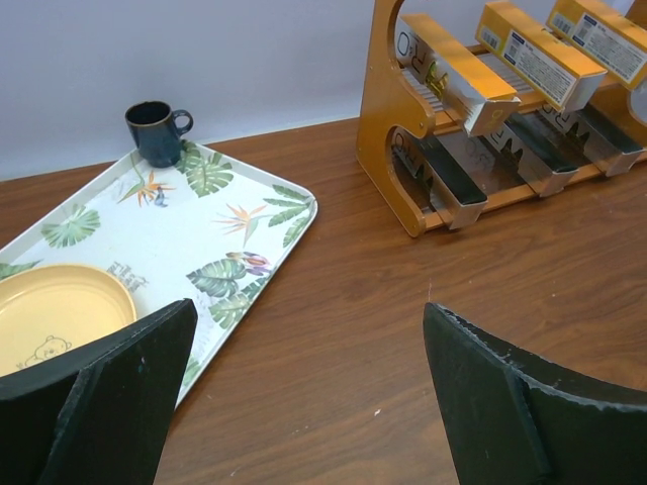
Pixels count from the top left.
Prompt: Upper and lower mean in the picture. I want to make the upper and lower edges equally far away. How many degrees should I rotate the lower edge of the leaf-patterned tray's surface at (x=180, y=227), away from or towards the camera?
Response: Turn it away from the camera by 41 degrees

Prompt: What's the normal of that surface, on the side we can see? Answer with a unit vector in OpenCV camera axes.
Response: x=0.04, y=-0.62, z=-0.79

